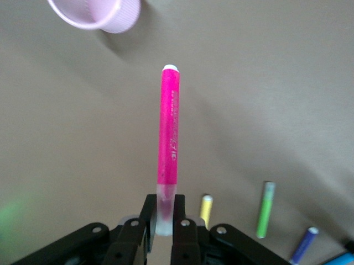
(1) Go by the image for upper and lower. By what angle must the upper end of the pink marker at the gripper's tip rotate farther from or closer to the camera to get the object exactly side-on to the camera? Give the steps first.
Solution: Ends: upper x=172, y=64; lower x=163, y=235
Axis, lower to upper (right, down, forward): [0.04, -0.99, 0.14]
Result: Turn it closer to the camera by 4 degrees.
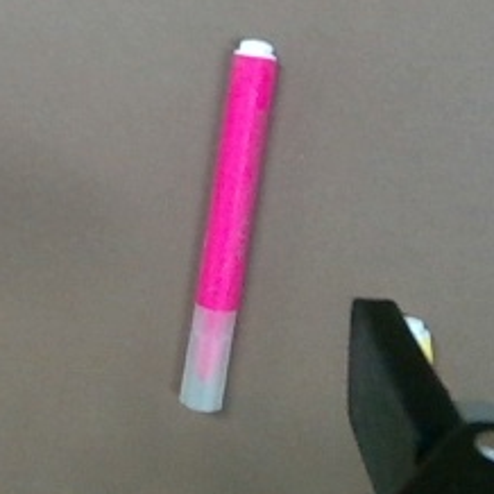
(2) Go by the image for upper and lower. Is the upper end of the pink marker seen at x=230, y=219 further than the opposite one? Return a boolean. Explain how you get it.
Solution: Ends: upper x=260, y=41; lower x=197, y=412
Axis, lower to upper (right, down, forward): [0.18, -0.97, -0.19]
Result: False
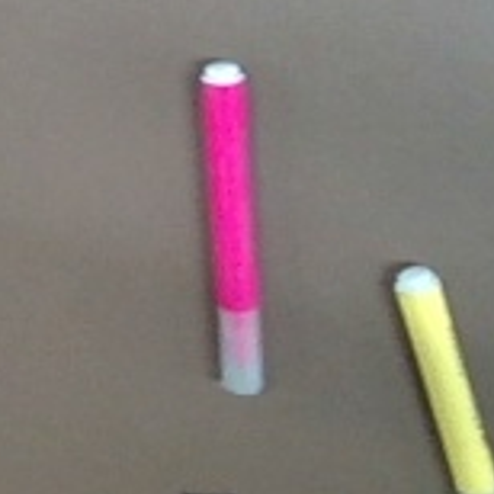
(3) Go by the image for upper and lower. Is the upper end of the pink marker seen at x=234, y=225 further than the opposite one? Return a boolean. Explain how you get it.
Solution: Ends: upper x=224, y=61; lower x=244, y=393
Axis, lower to upper (right, down, forward): [-0.04, -0.92, -0.39]
Result: False
